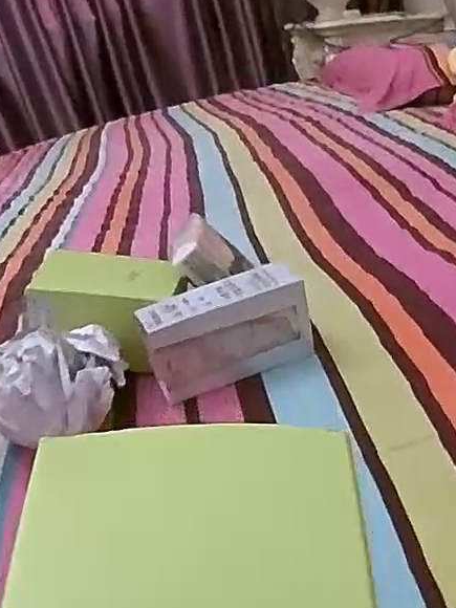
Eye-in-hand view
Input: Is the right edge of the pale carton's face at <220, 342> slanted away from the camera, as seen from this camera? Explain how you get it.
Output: Normal (right, down, forward): x=0.34, y=0.34, z=-0.88
Result: Yes.
